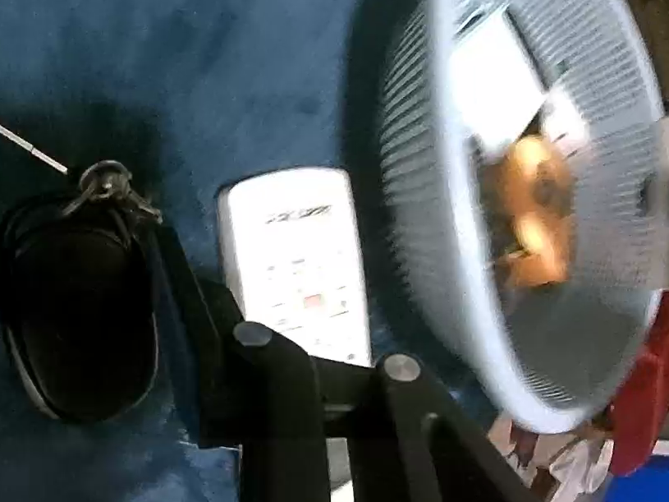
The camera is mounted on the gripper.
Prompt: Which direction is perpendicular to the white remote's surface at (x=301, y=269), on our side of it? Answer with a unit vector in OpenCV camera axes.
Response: x=0.62, y=-0.07, z=-0.78

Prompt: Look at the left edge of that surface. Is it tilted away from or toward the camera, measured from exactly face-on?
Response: toward

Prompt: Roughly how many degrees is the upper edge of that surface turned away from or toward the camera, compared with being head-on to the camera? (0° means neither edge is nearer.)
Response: away by 2°

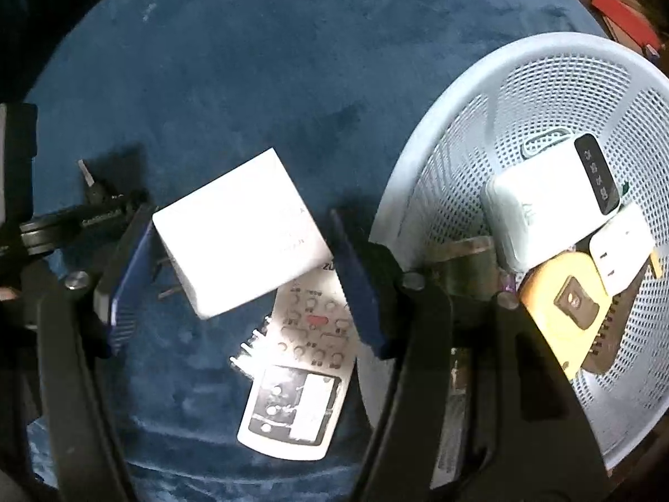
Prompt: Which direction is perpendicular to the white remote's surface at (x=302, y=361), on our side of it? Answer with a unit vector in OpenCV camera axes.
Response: x=-0.09, y=-0.11, z=-0.99

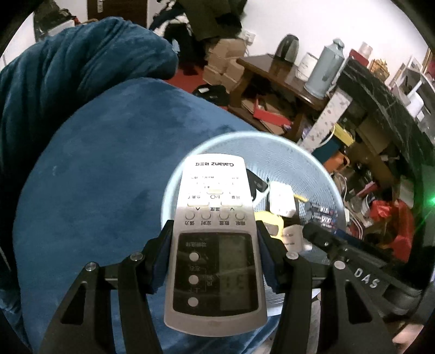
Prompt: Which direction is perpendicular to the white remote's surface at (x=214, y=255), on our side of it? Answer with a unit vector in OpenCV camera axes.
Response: x=0.00, y=-0.70, z=-0.71

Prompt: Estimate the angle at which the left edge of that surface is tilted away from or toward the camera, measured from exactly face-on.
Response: away by 1°

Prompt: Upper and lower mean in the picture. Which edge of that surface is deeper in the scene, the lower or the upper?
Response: upper

